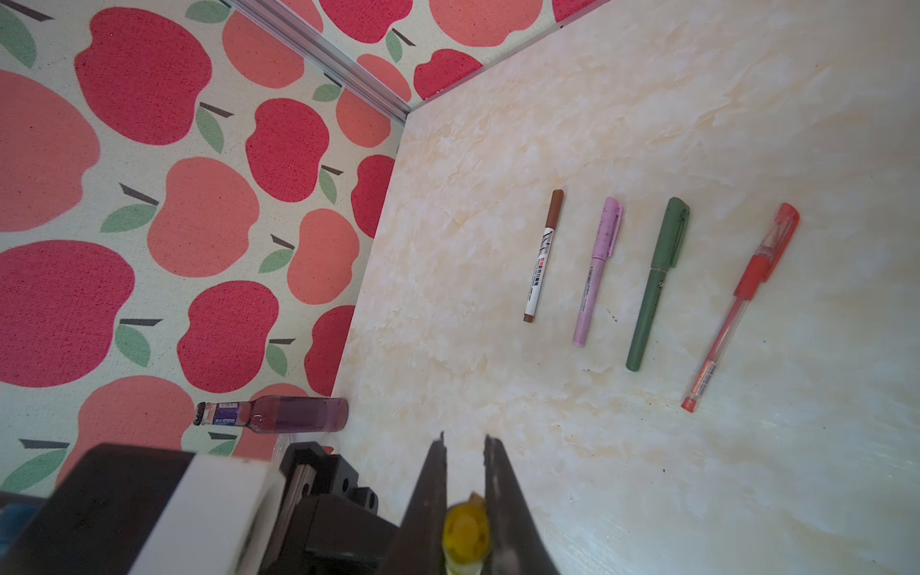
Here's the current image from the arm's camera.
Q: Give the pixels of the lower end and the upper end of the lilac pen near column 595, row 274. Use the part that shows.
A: column 576, row 346 and column 616, row 198
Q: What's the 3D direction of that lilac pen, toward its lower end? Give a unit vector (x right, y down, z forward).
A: x=-0.29, y=0.96, z=-0.02
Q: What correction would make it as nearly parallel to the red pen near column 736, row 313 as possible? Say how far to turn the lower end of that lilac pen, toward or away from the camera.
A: turn it away from the camera by 5 deg
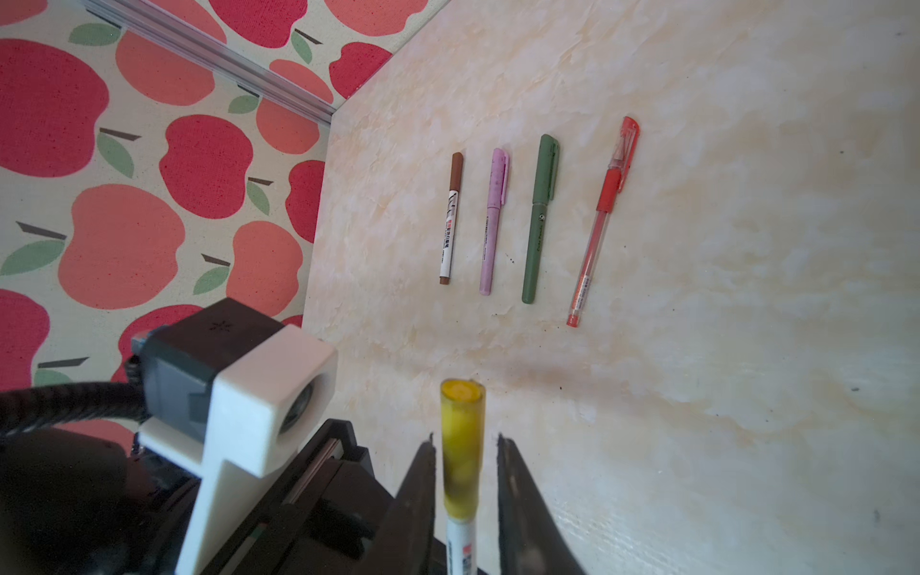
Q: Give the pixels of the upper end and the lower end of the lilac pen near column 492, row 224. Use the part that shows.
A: column 502, row 148 and column 483, row 294
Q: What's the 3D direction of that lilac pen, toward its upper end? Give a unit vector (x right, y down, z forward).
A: x=0.14, y=-0.99, z=0.03
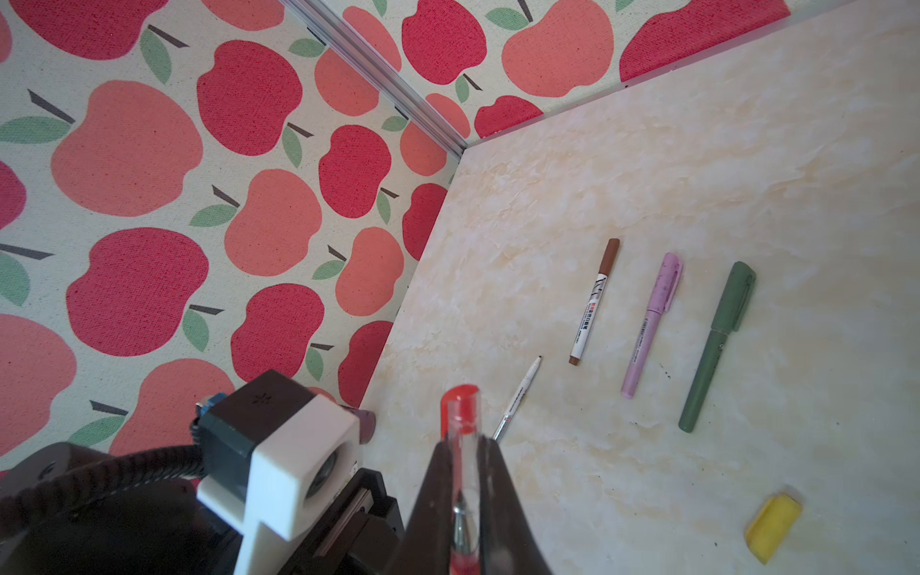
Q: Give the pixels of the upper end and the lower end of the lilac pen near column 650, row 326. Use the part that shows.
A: column 677, row 254 and column 624, row 397
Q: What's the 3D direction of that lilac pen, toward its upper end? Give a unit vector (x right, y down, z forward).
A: x=0.42, y=-0.90, z=0.06
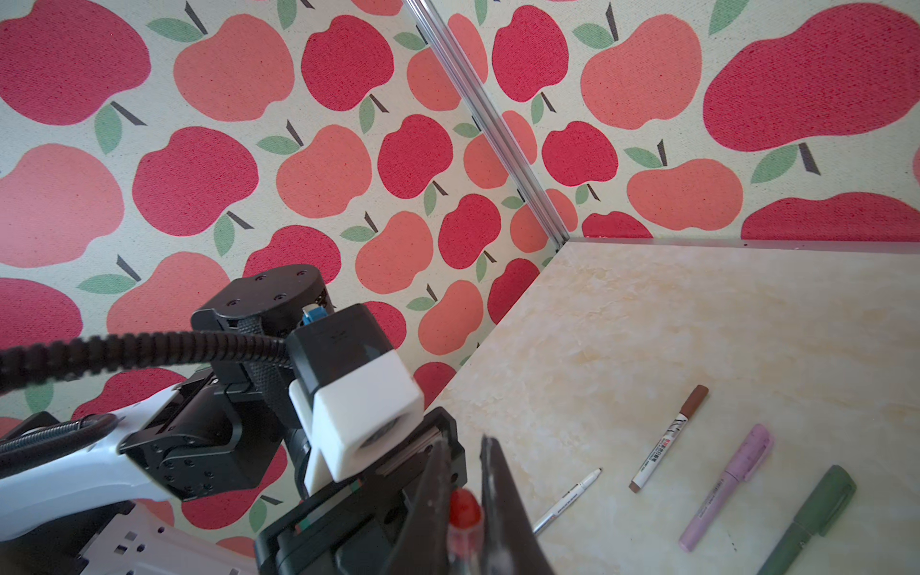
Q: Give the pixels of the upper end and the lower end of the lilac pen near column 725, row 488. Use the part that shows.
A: column 768, row 429 and column 681, row 547
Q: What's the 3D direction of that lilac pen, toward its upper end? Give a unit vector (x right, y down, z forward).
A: x=0.72, y=-0.69, z=0.09
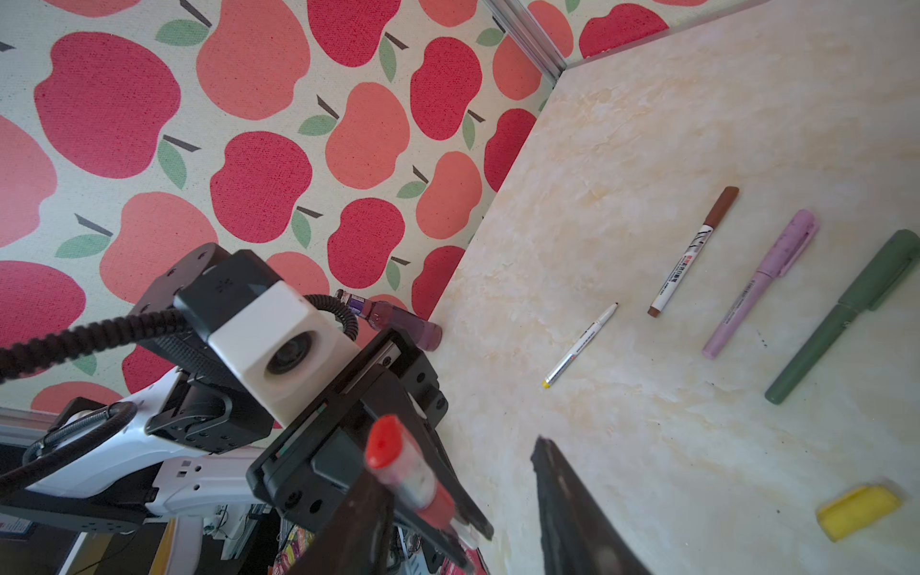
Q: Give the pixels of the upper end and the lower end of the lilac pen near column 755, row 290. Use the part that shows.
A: column 814, row 212 and column 705, row 356
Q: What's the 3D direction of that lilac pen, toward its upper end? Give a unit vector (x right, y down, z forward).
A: x=0.54, y=-0.82, z=-0.19
